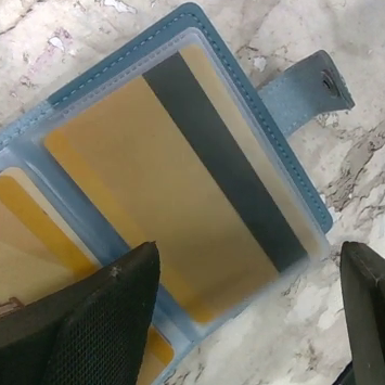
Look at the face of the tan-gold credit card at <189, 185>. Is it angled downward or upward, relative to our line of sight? Down
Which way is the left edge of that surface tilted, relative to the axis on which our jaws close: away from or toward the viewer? Toward
